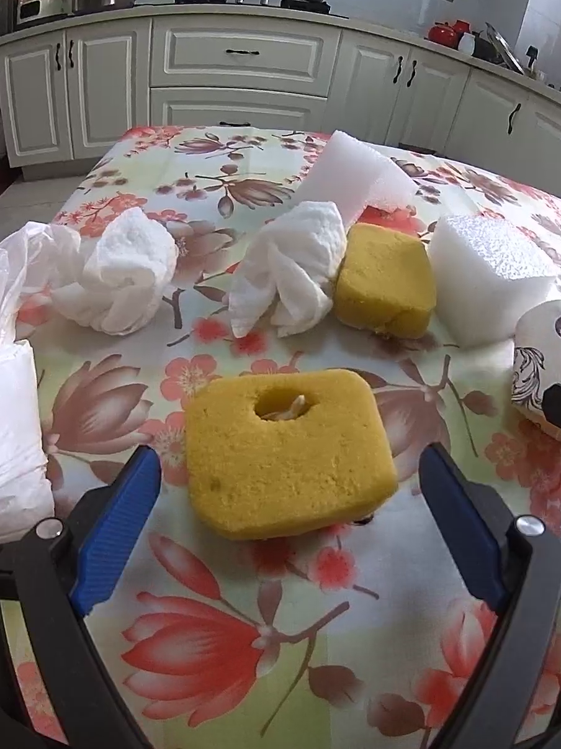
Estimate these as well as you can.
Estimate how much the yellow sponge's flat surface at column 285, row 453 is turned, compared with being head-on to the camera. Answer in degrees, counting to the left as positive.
-6

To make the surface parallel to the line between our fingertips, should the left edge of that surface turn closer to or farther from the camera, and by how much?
Turn it farther from the camera by 6 degrees.

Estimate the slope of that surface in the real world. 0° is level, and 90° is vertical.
5 degrees.

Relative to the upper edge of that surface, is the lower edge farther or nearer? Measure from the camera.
Nearer.

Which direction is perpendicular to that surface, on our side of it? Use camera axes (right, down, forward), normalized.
[0.09, -0.51, -0.86]

